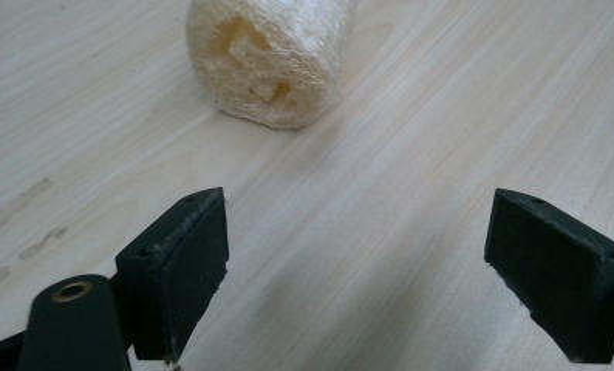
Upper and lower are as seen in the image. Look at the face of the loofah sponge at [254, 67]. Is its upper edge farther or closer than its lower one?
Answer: closer
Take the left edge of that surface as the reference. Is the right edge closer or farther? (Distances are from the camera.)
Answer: closer
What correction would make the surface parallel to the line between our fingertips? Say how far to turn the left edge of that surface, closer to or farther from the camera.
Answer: turn it 18 degrees closer to the camera
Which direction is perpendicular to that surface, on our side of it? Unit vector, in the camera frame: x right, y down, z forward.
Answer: x=-0.34, y=0.83, z=-0.45
